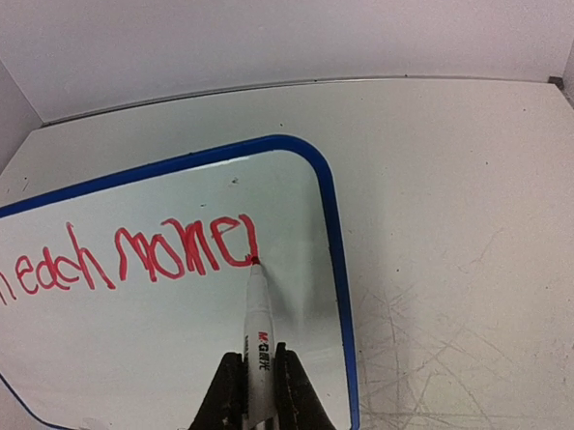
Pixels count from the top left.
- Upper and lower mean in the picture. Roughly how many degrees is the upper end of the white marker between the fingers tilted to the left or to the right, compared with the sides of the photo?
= 2 degrees to the left
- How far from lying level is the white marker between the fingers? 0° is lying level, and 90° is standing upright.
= 33 degrees
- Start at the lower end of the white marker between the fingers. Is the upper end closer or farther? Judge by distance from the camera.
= farther
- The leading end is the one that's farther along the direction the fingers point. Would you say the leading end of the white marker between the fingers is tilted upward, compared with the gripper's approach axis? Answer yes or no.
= no
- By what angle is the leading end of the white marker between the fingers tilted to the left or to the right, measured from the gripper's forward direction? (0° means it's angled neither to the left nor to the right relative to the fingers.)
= 1 degree to the left
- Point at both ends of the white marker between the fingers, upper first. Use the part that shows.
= (256, 257) and (263, 429)
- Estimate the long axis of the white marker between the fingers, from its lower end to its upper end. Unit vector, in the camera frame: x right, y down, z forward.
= [-0.10, -0.33, 0.94]
